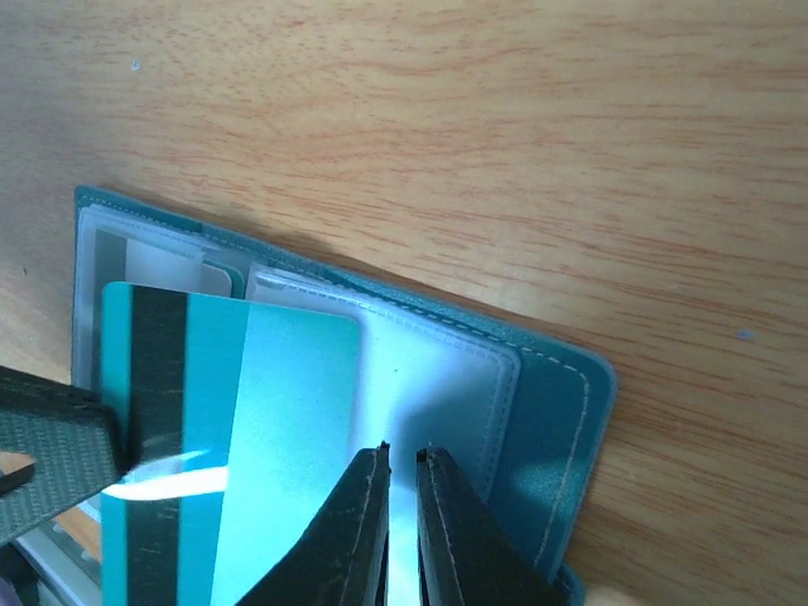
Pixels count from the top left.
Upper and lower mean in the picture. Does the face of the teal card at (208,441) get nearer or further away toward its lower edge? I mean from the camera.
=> Further away.
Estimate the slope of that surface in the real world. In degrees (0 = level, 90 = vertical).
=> 34 deg.
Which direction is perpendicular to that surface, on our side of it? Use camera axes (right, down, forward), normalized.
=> [0.03, 0.20, -0.98]
